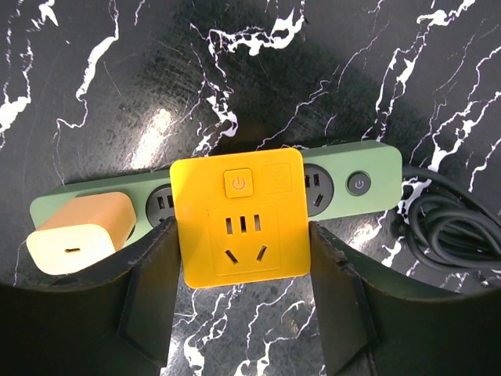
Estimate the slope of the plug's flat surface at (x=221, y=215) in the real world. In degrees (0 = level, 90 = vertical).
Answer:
8°
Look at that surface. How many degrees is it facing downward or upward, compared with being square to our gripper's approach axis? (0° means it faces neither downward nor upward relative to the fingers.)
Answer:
42° up
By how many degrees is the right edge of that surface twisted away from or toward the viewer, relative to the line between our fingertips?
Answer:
4° away
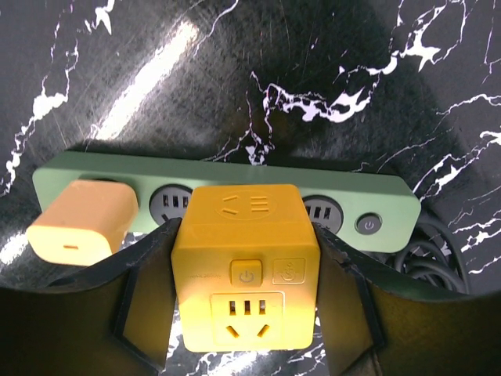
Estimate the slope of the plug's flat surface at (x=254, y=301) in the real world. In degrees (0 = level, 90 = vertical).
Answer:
10°
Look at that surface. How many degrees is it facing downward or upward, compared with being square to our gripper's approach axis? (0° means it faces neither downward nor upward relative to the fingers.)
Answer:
31° up
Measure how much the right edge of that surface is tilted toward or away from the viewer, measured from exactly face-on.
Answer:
2° away
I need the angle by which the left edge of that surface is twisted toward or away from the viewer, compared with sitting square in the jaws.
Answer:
1° toward
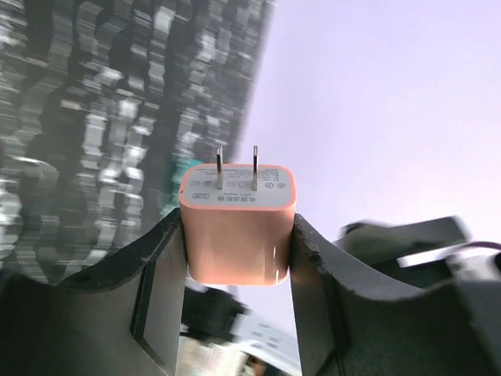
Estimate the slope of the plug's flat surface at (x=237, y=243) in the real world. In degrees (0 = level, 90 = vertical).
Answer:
69°
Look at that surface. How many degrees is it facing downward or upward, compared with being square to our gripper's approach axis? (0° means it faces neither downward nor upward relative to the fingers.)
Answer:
17° up
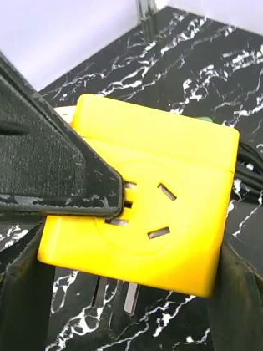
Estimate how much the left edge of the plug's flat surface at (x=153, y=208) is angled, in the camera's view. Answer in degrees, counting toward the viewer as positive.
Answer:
5
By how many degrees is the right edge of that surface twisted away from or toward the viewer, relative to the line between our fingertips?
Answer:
2° away
